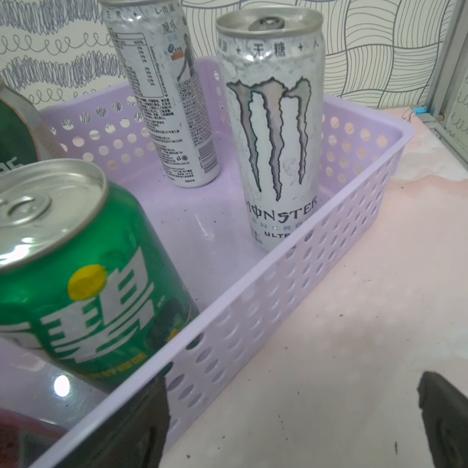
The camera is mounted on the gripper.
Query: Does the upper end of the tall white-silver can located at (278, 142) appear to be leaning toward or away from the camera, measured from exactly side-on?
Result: toward
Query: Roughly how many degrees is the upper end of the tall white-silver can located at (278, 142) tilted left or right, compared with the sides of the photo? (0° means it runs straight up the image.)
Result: left by 4°
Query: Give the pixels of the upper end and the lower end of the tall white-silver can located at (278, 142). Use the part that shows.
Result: (269, 6) and (285, 249)
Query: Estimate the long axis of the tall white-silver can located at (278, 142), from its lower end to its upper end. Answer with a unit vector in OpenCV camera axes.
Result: (-0.18, -0.69, -0.70)
